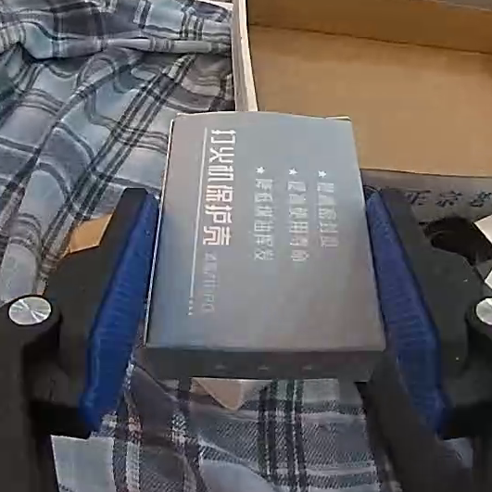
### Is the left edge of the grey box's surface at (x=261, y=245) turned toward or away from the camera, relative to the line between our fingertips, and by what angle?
Toward by 1°.

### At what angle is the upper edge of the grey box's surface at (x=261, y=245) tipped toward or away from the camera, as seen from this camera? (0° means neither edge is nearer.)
Away by 33°.

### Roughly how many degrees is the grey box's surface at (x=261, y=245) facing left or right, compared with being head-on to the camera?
Right by 2°.

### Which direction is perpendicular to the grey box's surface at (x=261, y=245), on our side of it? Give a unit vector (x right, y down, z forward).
(0.02, -0.55, -0.84)

